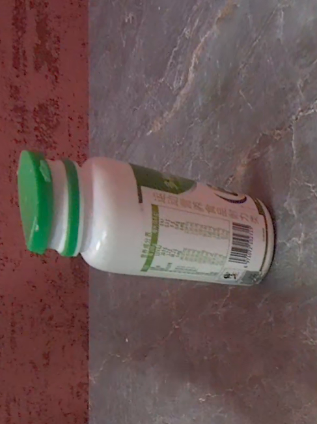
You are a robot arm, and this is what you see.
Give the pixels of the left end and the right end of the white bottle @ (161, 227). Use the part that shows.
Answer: (17, 197) and (273, 250)
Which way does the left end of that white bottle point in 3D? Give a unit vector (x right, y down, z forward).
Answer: (-0.96, -0.14, -0.23)
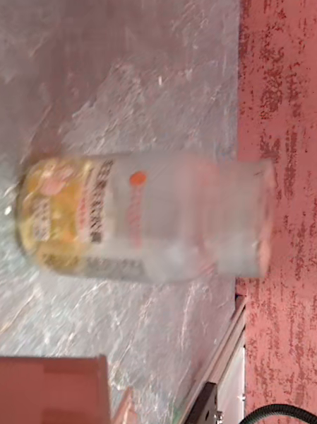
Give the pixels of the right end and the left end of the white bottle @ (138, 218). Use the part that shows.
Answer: (272, 223) and (17, 214)
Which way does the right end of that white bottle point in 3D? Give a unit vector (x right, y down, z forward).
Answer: (0.98, 0.04, -0.20)
